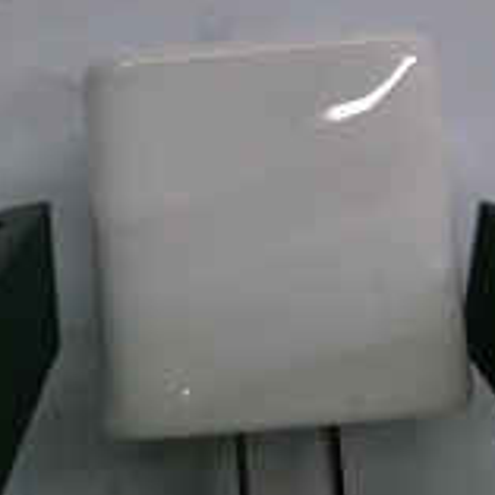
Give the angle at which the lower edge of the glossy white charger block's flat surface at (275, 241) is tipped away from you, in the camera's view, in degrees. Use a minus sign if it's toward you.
-2
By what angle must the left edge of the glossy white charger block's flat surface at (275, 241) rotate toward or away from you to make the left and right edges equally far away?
Turn it 6 degrees away from me
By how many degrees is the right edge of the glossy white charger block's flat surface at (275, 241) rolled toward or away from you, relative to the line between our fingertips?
0 degrees
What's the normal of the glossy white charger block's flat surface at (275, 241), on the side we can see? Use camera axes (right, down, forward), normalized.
x=0.06, y=-0.02, z=-1.00
